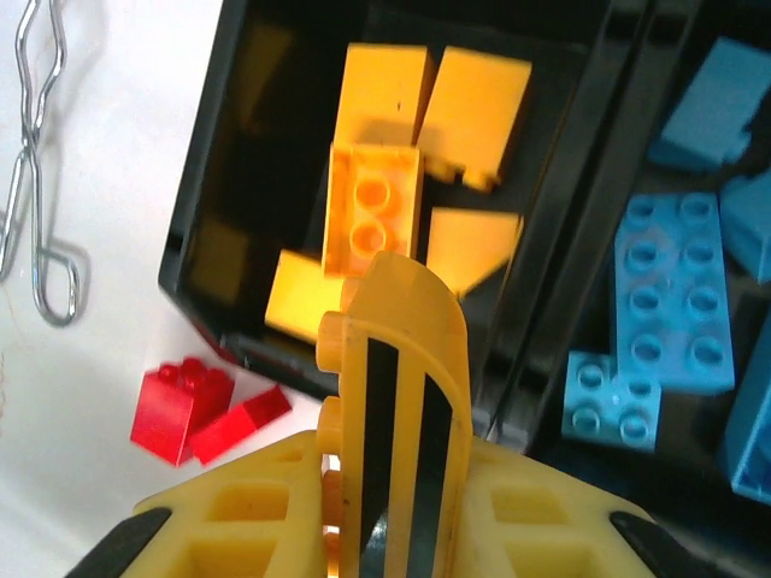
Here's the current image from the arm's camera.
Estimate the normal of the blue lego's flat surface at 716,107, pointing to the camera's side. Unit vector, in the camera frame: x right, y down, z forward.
(-0.31, 0.06, -0.95)
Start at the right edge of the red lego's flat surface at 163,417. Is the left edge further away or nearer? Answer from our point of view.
further away
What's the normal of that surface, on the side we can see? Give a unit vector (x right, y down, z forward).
(-0.31, 0.05, -0.95)
